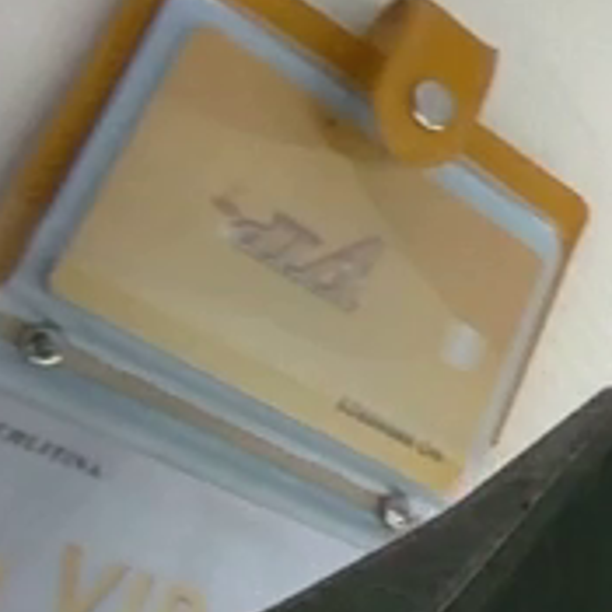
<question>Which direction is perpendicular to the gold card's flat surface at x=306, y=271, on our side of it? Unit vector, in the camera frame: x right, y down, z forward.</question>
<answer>(0.50, -0.06, -0.86)</answer>
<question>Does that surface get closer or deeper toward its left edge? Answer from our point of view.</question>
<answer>Closer.</answer>
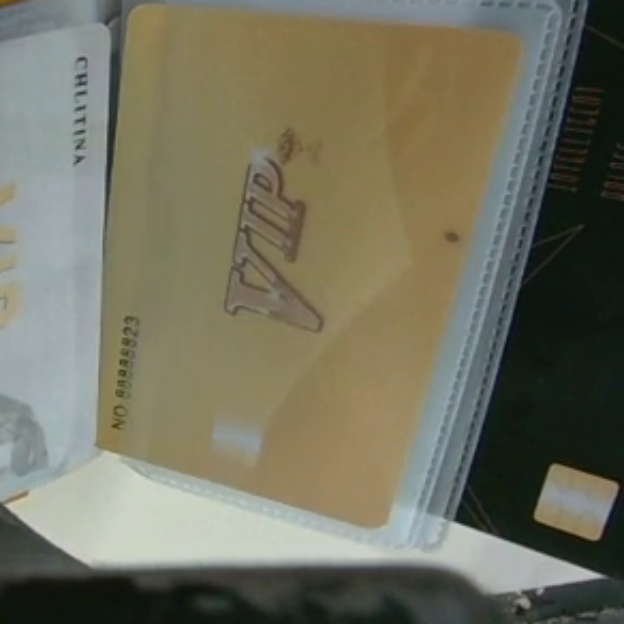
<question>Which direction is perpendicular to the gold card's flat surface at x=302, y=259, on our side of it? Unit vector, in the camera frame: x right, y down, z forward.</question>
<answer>(-0.18, 0.33, -0.92)</answer>
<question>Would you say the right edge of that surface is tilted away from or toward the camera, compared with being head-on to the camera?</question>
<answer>Toward.</answer>
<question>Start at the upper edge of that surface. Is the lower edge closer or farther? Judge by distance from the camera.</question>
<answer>Farther.</answer>
